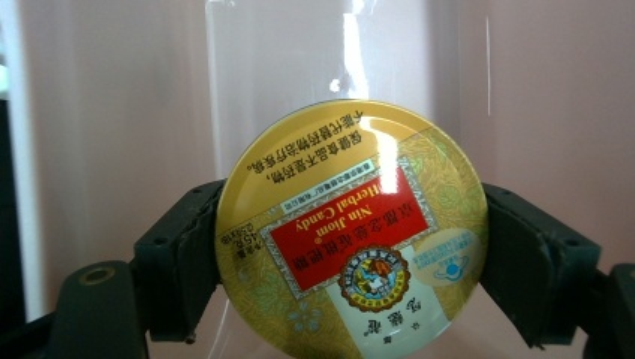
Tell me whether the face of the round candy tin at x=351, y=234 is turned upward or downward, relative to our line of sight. down
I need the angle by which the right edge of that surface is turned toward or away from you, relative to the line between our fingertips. 2° away
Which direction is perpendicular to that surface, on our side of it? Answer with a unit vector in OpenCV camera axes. [0.04, 0.09, -0.99]
